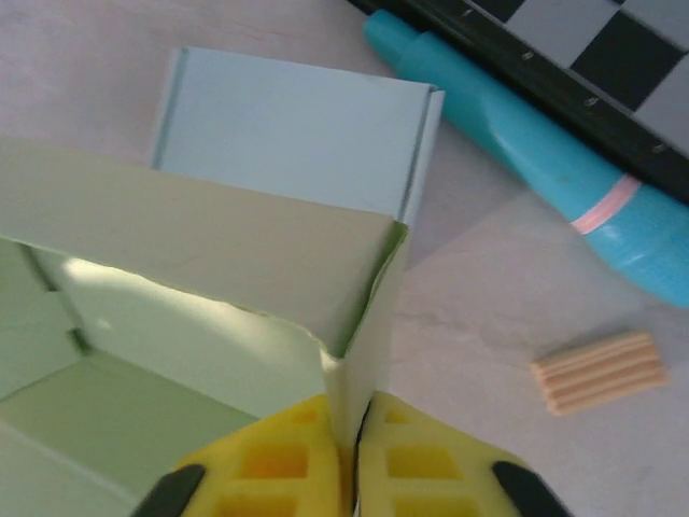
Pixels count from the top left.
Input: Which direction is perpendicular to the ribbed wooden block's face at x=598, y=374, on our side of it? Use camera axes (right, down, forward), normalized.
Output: x=-0.13, y=-0.08, z=-0.99
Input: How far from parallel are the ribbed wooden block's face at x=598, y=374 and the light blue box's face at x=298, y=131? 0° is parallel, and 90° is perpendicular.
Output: 1 degree.
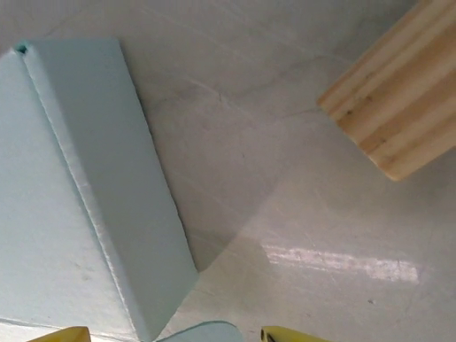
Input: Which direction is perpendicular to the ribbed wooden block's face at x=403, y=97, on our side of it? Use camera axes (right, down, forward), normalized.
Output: x=-0.39, y=0.32, z=-0.86
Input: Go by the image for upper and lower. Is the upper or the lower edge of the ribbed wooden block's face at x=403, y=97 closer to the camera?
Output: Upper.
